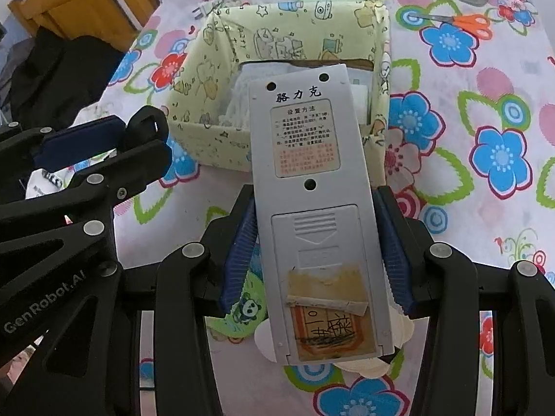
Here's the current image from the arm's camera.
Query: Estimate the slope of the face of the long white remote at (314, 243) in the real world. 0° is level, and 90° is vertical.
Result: 7°.
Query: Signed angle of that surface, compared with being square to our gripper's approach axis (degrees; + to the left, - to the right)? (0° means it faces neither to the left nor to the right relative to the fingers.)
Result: 5
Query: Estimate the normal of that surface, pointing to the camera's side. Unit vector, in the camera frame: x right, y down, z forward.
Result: x=-0.19, y=-0.14, z=-0.97
